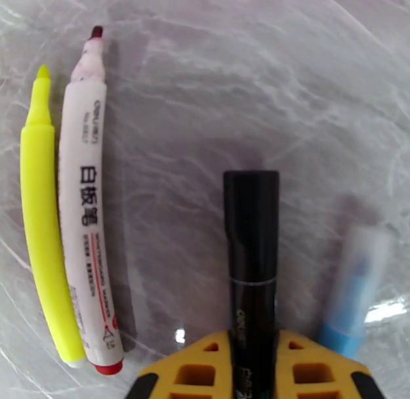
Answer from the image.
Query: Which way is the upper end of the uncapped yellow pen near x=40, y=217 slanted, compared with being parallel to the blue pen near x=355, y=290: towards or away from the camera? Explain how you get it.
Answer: Ends: upper x=50, y=65; lower x=76, y=365
Axis, lower to upper (right, down, forward): [-0.04, -1.00, -0.05]
Other ends: upper x=371, y=224; lower x=334, y=353
Other axis, lower to upper: [0.14, -0.98, -0.11]
Result: Away from the camera.
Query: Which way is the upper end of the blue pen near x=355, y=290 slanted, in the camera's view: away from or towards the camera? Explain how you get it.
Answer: Ends: upper x=371, y=224; lower x=334, y=353
Axis, lower to upper (right, down, forward): [0.14, -0.98, -0.11]
Result: Towards the camera.
